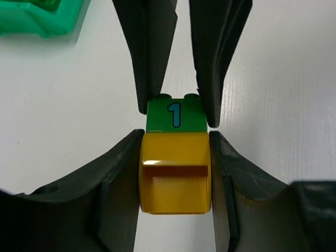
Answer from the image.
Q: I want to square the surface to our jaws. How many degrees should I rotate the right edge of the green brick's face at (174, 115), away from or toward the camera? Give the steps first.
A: Normal (right, down, forward): [-0.08, -0.54, -0.84]
Line between the fingertips: [1.00, 0.00, -0.07]
Result: turn it 1° away from the camera
